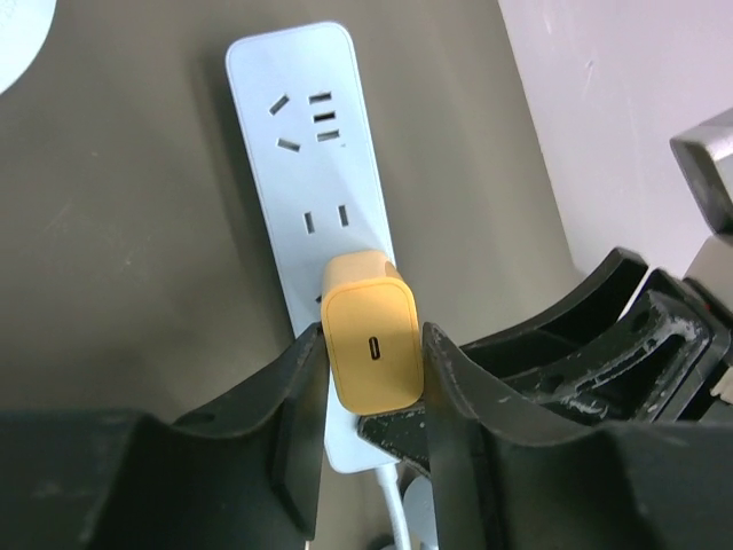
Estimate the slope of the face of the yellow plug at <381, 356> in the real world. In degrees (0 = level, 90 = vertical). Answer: 42°
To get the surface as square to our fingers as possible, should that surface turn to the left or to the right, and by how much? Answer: turn it to the left by 7°
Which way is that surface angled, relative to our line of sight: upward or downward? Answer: downward
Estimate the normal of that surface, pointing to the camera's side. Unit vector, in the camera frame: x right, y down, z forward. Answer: [0.07, 0.25, -0.97]
